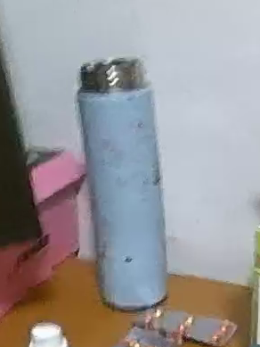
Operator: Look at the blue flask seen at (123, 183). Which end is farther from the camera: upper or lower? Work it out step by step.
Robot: Ends: upper (110, 59); lower (131, 309)
Axis, lower to upper (right, down, forward): (-0.06, -0.95, -0.30)
Result: Lower.
